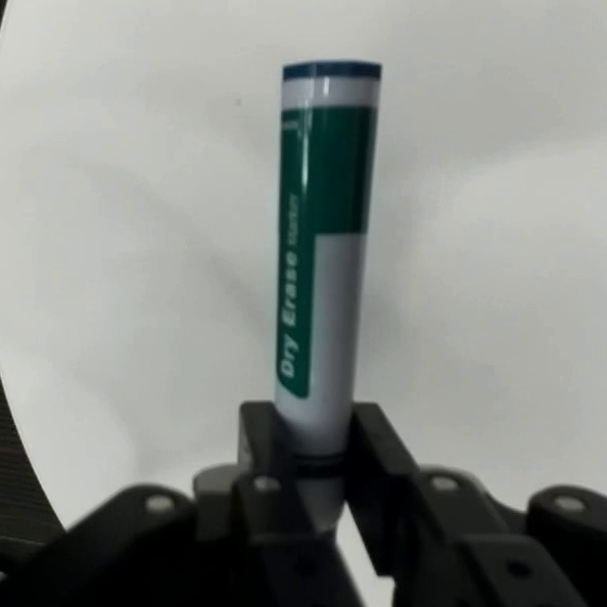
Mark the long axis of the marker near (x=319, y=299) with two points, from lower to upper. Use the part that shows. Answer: (x=311, y=524) and (x=328, y=61)
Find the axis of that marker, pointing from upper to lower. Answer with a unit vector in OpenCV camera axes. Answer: (-0.02, 0.96, 0.27)
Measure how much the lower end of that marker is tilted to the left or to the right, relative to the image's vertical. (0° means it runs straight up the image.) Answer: to the left by 2 degrees
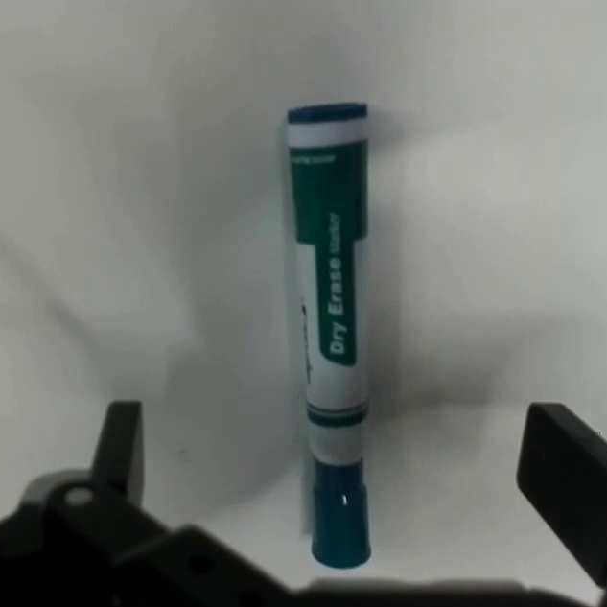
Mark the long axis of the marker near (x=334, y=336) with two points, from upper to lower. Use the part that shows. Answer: (x=331, y=103) and (x=338, y=567)
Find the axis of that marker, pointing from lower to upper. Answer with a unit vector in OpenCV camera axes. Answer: (-0.04, -0.92, -0.39)
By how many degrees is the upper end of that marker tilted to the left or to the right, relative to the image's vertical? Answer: to the left by 1 degree
